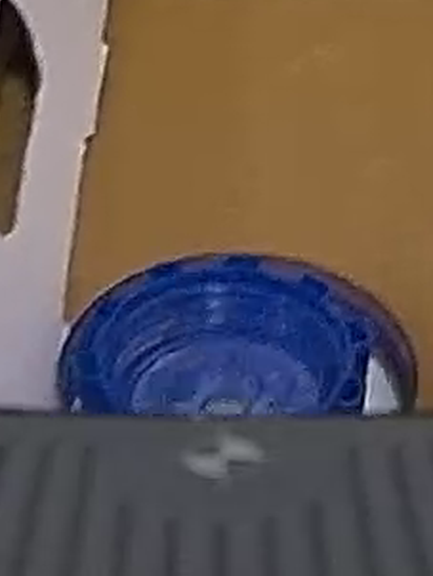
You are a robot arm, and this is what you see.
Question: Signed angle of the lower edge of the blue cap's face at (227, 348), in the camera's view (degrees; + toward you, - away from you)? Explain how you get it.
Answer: Normal (right, down, forward): [-0.02, -0.58, -0.81]
Result: 33

